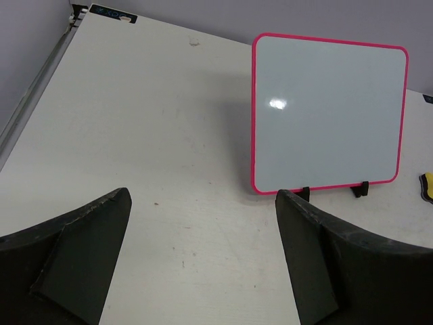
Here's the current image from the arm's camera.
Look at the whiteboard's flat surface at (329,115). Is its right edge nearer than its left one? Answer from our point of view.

No

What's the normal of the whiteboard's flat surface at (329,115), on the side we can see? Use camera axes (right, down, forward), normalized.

(0.30, 0.12, -0.95)

